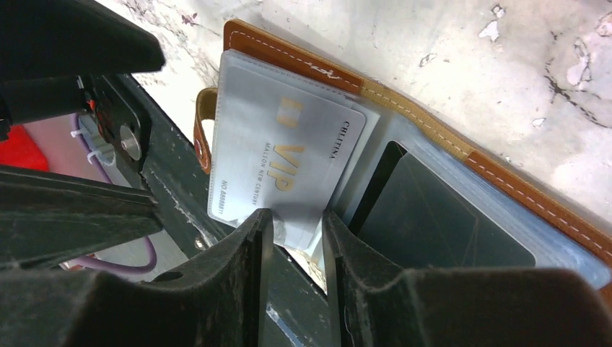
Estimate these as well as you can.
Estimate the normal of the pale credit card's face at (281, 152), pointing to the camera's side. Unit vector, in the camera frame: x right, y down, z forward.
[-0.23, 0.57, -0.79]
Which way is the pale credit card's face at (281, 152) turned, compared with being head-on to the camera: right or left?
Left.
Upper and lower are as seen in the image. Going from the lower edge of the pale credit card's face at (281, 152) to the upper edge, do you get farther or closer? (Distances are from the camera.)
Closer.
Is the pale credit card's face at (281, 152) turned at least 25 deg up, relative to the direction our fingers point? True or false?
False.
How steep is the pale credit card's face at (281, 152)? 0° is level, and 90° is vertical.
25 deg.
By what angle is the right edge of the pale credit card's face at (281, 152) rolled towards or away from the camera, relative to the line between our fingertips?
13 deg towards.
